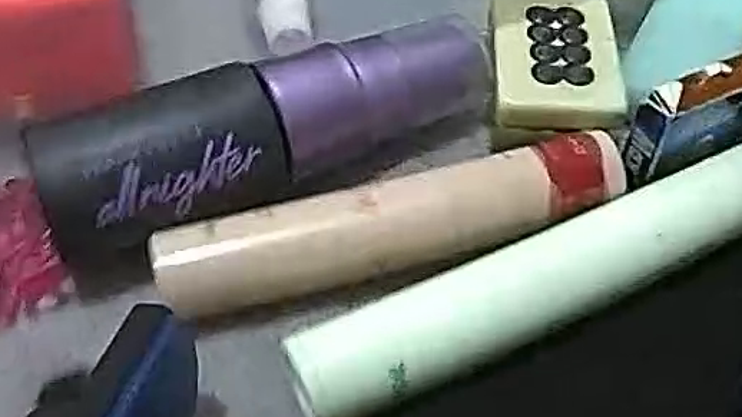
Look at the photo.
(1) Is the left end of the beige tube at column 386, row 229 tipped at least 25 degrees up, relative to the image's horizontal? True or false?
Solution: false
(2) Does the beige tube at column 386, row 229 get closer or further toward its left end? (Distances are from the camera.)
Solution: closer
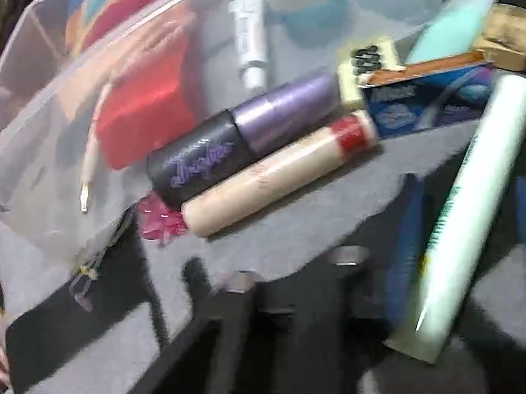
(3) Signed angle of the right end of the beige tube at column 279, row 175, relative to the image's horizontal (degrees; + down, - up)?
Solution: -29
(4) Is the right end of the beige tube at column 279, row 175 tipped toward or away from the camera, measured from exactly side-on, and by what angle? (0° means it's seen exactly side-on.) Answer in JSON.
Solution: {"direction": "toward", "degrees": 11}
